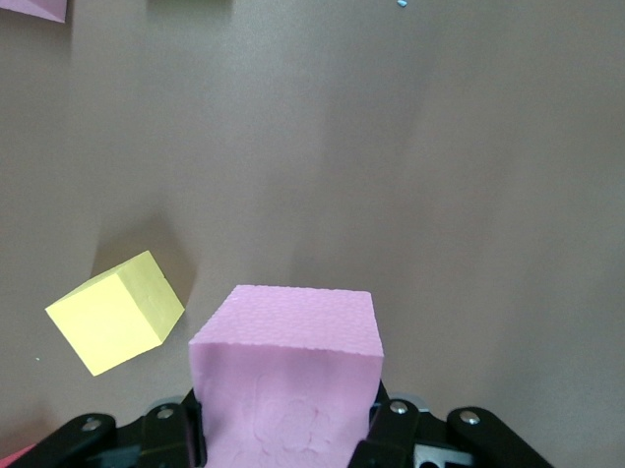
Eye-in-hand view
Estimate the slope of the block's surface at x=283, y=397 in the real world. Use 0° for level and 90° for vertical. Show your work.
Normal (right, down, forward): [-0.03, 0.18, -0.98]
Up: [0.03, 0.24, -0.97]
Result: 5 degrees.
